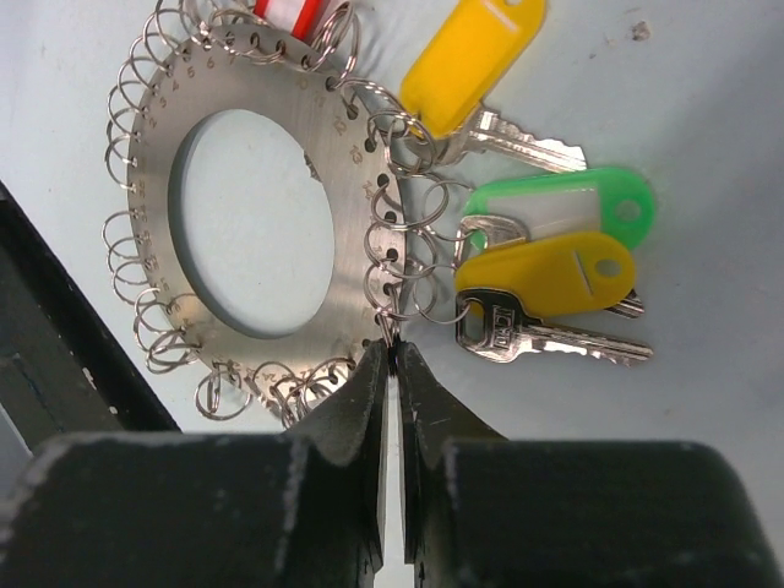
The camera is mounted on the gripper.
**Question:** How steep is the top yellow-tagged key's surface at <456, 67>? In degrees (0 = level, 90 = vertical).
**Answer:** 3 degrees

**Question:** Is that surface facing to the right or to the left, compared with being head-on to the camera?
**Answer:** left

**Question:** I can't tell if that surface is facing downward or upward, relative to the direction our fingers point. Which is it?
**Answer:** up

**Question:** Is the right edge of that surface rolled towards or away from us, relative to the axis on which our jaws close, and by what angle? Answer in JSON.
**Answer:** {"direction": "towards", "degrees": 29}

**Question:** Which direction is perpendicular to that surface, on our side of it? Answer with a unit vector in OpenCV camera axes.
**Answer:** [-0.50, 0.25, -0.83]

